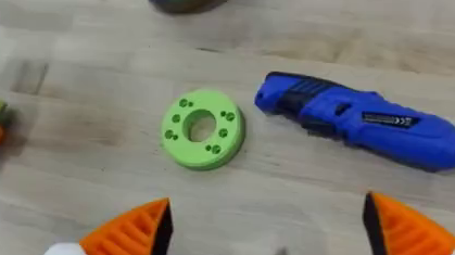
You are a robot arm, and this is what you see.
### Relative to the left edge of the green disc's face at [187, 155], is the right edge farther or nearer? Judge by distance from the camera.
Nearer.

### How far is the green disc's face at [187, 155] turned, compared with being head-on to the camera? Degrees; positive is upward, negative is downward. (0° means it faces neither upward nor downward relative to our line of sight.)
21

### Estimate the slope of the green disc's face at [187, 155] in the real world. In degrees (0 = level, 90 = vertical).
0°.

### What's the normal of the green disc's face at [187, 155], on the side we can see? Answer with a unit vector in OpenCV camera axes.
[-0.28, -0.39, -0.88]

